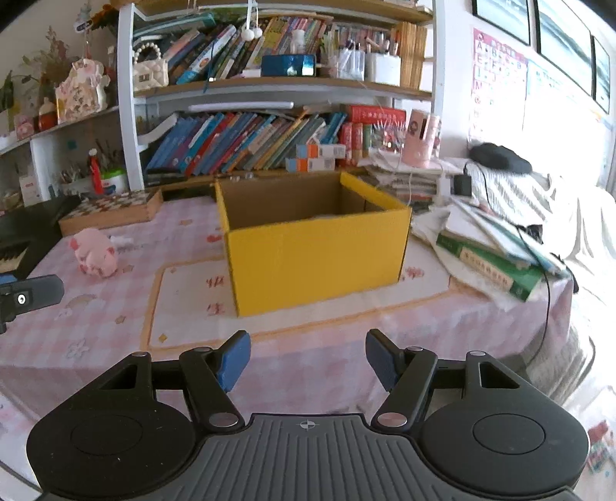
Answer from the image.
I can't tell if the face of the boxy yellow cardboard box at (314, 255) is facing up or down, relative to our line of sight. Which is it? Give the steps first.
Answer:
Normal (right, down, forward): x=0.34, y=0.47, z=-0.82
Result: Down.
